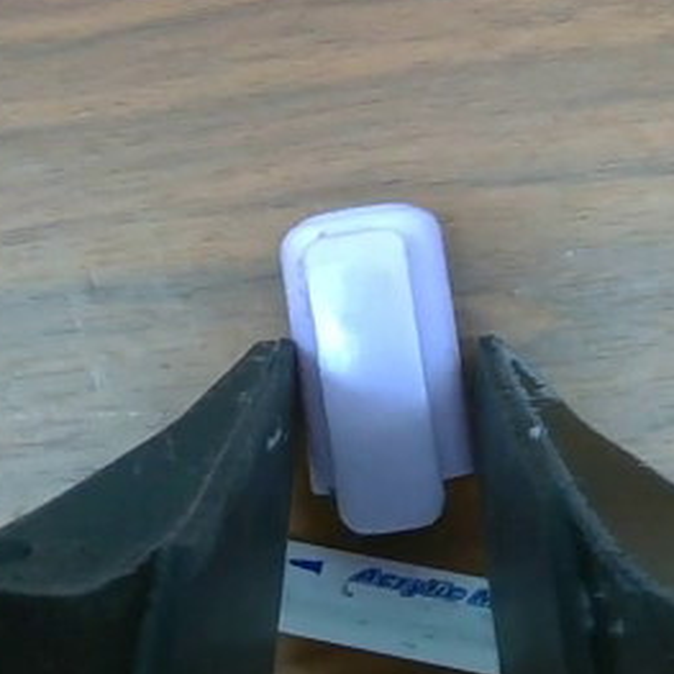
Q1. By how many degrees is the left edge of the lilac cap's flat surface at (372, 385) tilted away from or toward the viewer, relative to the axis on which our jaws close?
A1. Toward by 3 deg.

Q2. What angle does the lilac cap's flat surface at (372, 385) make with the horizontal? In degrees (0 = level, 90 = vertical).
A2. 7 deg.

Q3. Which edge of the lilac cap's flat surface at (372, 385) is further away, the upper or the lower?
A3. Lower.

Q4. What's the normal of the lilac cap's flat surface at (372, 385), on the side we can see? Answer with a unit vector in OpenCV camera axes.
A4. x=-0.01, y=0.09, z=-1.00

